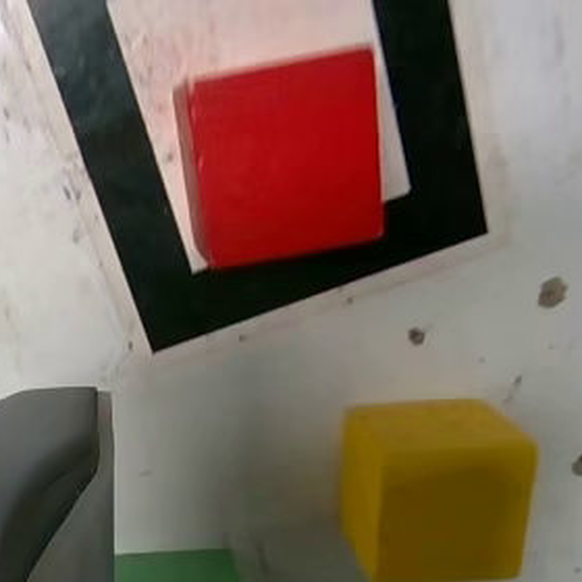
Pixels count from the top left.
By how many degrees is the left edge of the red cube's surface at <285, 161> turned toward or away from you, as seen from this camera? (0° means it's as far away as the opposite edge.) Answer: Toward me by 9°.
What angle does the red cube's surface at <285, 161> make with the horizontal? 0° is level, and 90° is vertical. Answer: 3°.
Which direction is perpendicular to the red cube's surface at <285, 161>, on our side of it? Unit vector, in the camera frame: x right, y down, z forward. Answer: x=0.16, y=0.17, z=-0.97
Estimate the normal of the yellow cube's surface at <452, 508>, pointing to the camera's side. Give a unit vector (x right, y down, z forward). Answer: x=0.17, y=0.17, z=-0.97
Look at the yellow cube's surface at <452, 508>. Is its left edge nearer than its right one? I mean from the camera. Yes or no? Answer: Yes.
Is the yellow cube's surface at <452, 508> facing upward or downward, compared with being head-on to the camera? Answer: Downward.
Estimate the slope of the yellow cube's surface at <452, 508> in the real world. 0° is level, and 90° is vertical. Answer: 2°.
